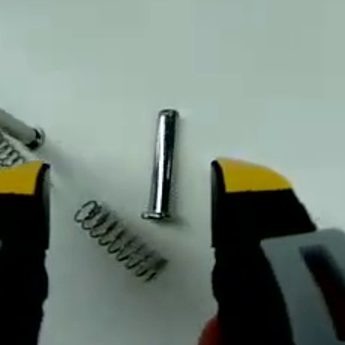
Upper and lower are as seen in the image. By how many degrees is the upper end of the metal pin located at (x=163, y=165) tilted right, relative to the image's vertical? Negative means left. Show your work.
Ends: upper (x=167, y=109); lower (x=158, y=220)
Result: 5
